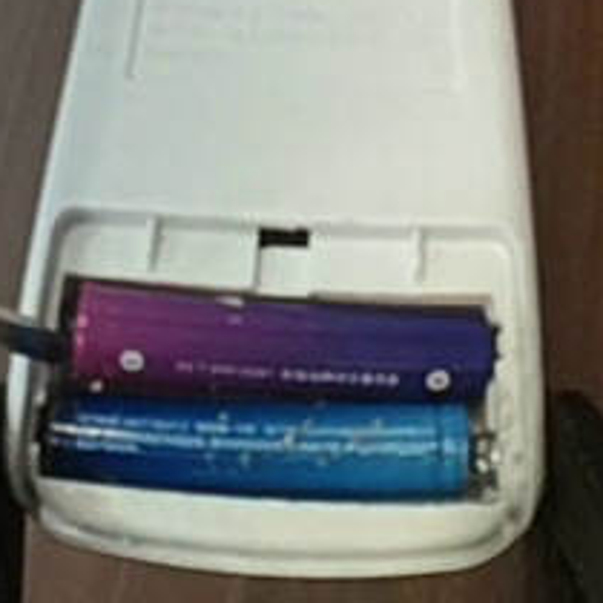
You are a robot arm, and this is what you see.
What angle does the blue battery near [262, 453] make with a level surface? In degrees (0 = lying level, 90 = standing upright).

48 degrees

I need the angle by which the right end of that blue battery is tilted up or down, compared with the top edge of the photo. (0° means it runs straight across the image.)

down by 2 degrees

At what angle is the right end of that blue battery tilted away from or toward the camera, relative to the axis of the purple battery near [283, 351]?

0 degrees

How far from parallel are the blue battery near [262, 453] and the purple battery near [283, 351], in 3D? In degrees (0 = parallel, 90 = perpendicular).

3 degrees

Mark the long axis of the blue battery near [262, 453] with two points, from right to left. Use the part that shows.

[481, 453] and [44, 435]

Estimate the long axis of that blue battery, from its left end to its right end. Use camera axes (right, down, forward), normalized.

(1.00, 0.03, 0.01)

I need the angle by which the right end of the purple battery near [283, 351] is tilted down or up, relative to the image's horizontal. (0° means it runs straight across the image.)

down by 5 degrees

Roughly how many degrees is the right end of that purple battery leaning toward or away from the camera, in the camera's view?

toward by 1 degree

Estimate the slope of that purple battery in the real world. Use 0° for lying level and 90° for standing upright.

48 degrees

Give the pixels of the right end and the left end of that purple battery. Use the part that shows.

[494, 362] and [72, 327]

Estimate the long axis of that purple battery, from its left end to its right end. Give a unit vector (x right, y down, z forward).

(1.00, 0.08, 0.00)

